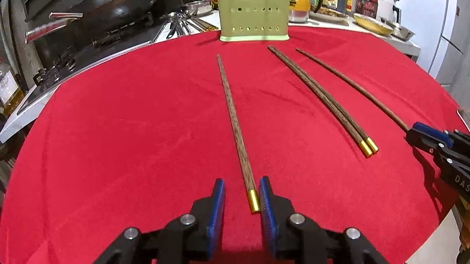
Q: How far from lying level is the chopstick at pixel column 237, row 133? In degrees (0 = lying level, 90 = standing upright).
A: 0°
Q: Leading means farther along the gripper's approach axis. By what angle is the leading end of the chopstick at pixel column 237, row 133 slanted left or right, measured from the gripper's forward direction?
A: 12° left
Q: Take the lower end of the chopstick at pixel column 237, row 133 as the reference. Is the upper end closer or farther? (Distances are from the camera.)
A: farther
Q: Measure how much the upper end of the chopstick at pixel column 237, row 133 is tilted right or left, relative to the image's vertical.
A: 14° left
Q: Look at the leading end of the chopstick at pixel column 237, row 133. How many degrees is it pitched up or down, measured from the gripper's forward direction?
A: 34° up
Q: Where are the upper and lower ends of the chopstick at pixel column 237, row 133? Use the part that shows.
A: column 218, row 54 and column 256, row 213
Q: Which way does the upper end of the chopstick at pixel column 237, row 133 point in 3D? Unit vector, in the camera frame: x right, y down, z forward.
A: x=-0.16, y=-0.71, z=0.68
